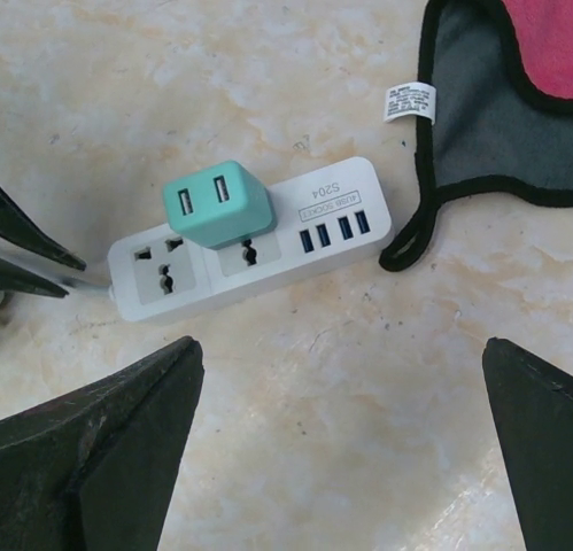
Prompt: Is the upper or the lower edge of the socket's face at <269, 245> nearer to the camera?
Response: Lower.

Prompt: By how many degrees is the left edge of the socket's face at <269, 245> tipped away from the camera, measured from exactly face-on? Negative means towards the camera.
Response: 18

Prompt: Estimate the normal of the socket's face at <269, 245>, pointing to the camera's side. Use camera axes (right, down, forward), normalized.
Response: x=-0.27, y=-0.14, z=-0.95

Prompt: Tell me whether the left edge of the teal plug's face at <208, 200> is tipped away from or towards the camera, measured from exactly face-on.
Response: Away.

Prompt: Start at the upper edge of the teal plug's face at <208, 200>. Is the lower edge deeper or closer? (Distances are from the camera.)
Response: Closer.

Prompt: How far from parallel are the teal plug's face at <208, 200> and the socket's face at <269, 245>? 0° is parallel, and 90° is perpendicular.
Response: 1°.

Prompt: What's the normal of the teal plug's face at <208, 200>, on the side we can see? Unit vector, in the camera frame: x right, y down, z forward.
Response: x=-0.29, y=-0.13, z=-0.95

